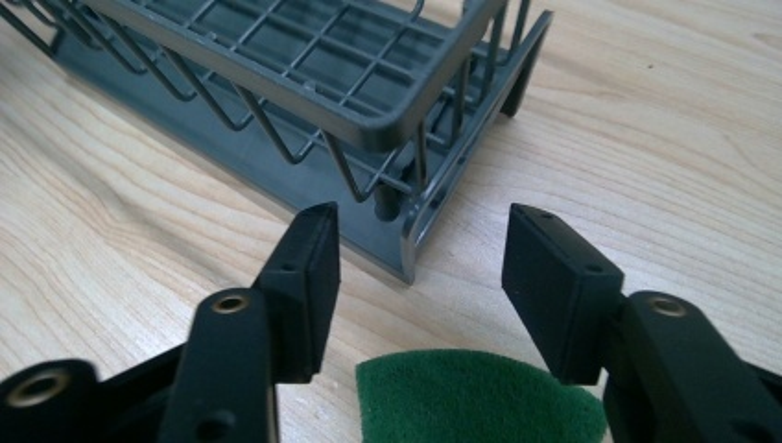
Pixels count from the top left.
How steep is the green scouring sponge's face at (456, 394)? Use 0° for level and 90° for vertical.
2 degrees
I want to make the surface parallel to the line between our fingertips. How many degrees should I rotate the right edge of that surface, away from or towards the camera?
Turn it 8 degrees away from the camera
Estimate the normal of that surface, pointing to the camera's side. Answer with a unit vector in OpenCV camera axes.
x=-0.13, y=-0.37, z=-0.92
